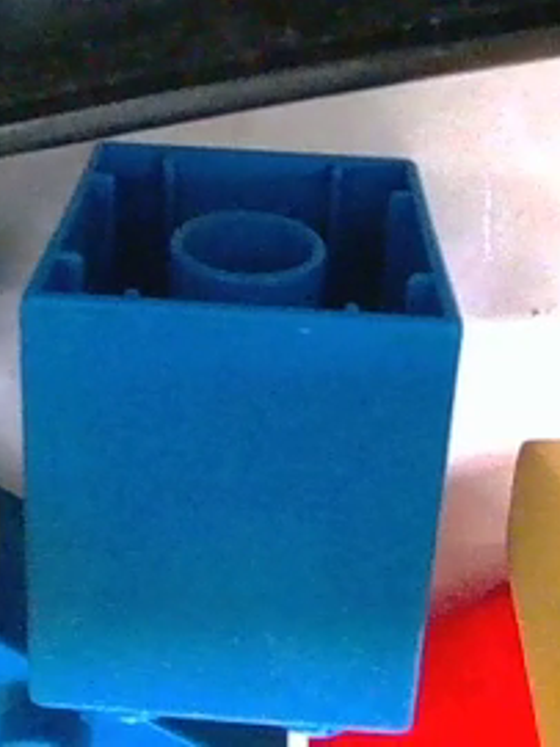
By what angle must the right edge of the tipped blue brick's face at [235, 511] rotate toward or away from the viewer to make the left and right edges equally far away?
turn it 5° away from the viewer
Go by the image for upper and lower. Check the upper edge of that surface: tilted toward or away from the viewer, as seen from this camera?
toward
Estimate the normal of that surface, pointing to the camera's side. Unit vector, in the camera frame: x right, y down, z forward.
x=-0.04, y=0.43, z=-0.90
